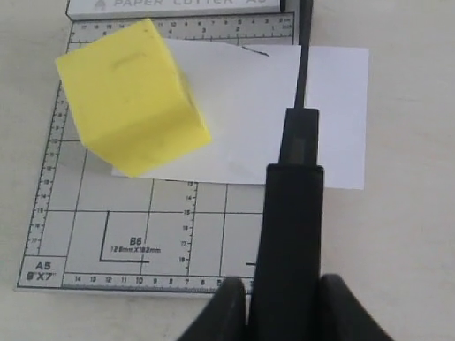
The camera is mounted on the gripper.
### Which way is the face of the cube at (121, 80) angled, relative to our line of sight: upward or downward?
upward

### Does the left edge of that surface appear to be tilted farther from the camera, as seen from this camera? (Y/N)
Y

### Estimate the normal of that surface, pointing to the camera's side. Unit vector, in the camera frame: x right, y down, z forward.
x=-0.23, y=-0.31, z=-0.92

